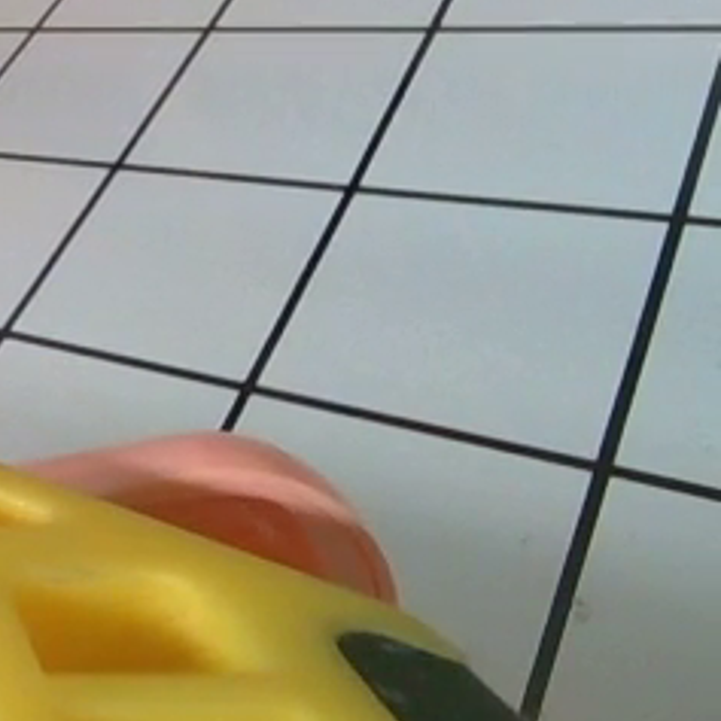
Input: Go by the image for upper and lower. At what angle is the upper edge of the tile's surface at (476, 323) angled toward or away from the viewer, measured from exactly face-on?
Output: 43 degrees away from the viewer.
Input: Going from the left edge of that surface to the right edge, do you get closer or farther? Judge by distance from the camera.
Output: Closer.
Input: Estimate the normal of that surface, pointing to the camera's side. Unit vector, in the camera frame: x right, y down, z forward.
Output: (-0.17, -0.66, -0.73)
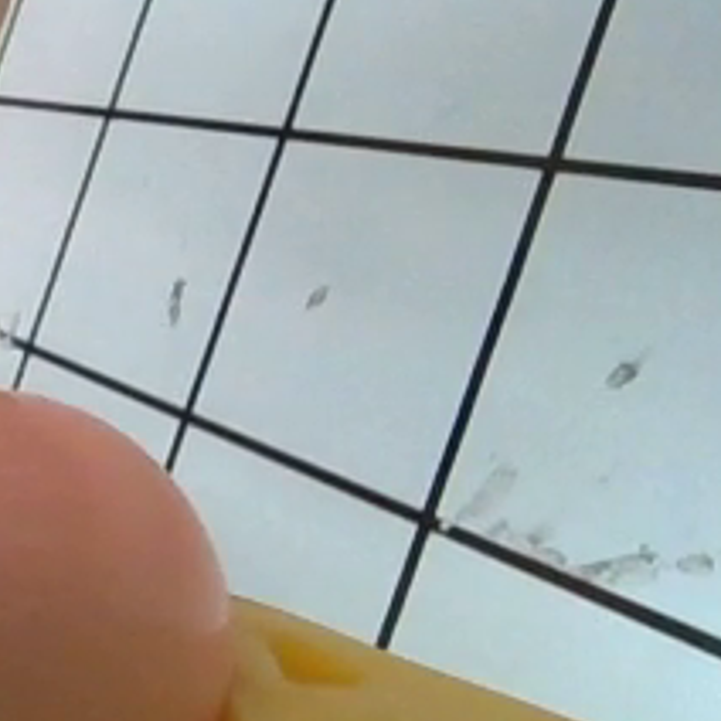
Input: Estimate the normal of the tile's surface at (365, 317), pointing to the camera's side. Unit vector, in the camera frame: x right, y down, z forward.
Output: (-0.66, -0.24, -0.72)
